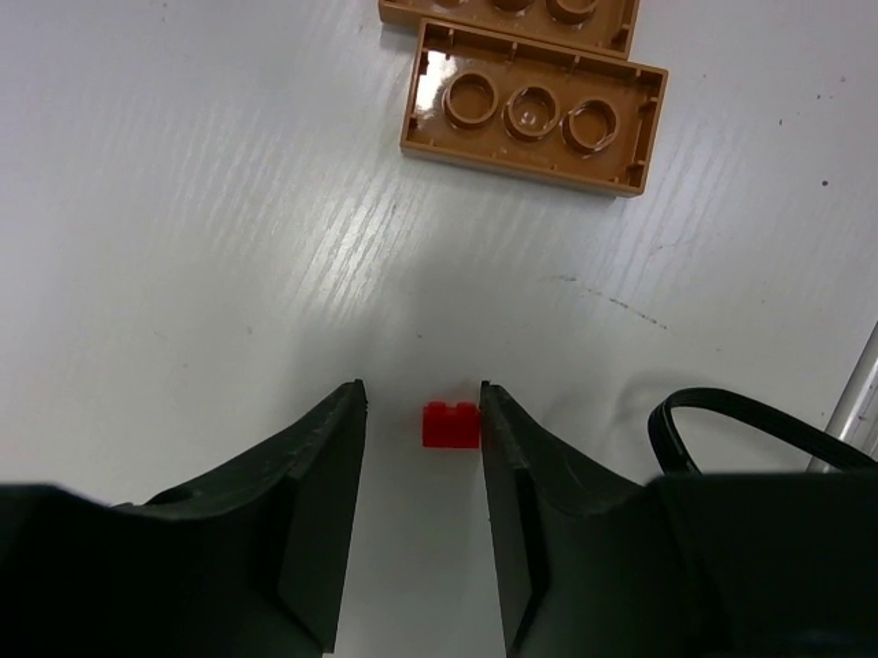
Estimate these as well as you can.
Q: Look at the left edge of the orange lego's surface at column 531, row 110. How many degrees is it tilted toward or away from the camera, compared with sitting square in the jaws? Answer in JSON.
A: {"direction": "toward", "degrees": 1}
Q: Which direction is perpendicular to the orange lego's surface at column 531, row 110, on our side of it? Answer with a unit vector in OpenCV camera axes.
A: (0.02, 0.13, -0.99)
